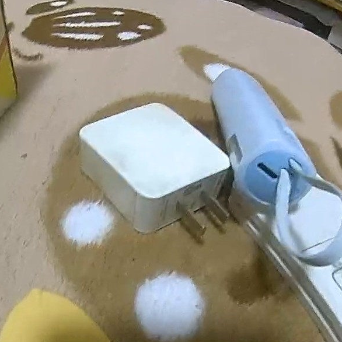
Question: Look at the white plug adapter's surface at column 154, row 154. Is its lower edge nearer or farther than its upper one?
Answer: nearer

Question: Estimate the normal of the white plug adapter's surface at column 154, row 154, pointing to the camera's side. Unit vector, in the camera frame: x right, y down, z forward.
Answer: (0.13, -0.70, -0.70)

